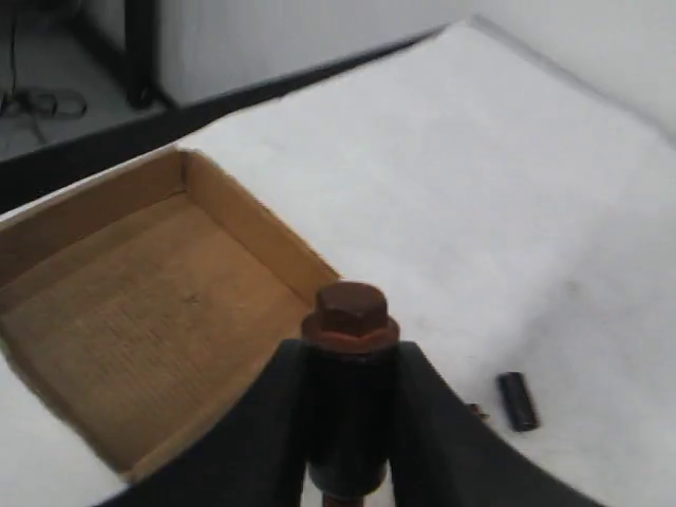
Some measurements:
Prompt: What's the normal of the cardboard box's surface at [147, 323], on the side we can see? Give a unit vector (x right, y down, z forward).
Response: x=0.26, y=-0.61, z=-0.75

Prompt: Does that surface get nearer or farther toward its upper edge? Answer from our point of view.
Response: farther

